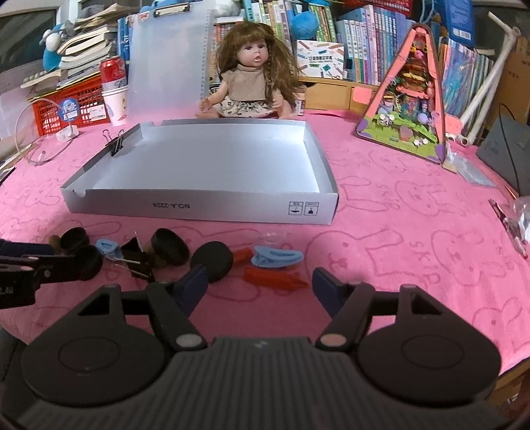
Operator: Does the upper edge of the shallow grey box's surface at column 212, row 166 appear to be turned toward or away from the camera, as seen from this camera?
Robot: Away
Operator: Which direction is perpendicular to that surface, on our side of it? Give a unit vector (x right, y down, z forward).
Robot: [0.04, -0.76, -0.64]
